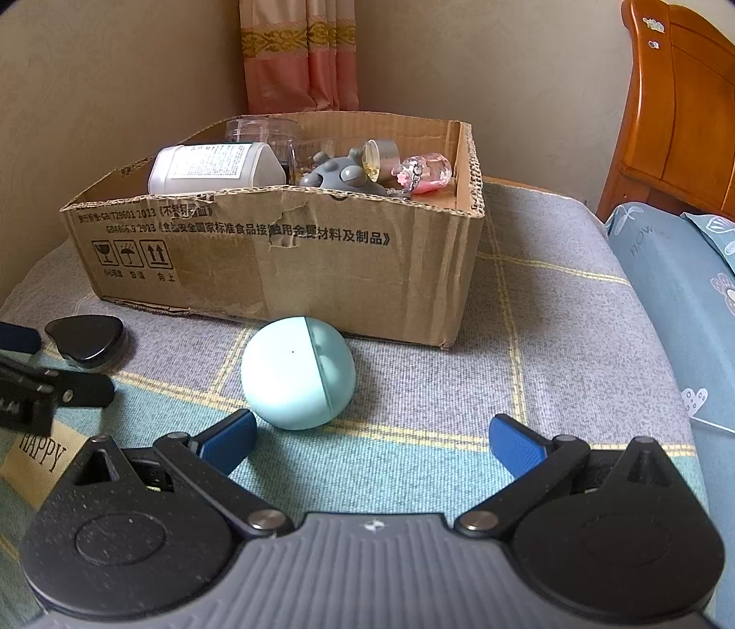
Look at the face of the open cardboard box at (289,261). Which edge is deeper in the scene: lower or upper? lower
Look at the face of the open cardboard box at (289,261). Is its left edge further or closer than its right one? further
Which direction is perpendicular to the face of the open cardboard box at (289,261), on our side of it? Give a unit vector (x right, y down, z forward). (-0.19, 0.65, -0.73)
